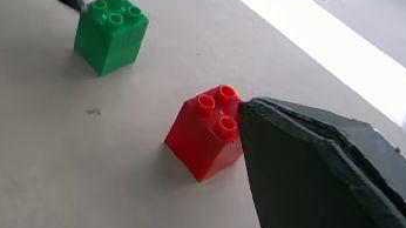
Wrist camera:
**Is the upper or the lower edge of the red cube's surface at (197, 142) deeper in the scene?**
Lower

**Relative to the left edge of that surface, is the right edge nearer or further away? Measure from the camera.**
Nearer

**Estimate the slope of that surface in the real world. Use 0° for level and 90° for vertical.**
87°

